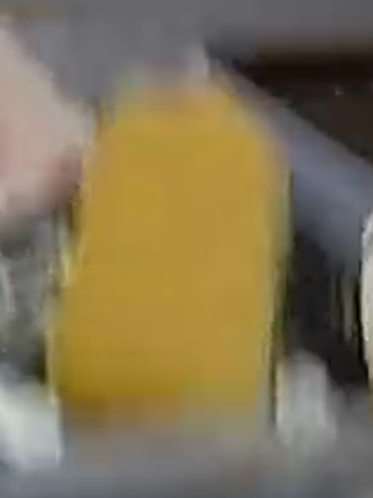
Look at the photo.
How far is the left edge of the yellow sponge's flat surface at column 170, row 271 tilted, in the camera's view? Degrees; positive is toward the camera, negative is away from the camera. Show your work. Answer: Normal (right, down, forward): (-0.05, -0.51, -0.86)
Result: -4
